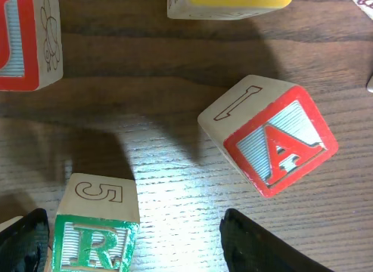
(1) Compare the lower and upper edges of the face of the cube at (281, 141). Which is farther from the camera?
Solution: Lower.
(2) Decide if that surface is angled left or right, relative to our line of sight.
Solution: Right.
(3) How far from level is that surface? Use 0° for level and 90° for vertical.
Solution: 1 deg.
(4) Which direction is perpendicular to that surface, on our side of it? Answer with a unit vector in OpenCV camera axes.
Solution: [0.22, 0.34, -0.92]
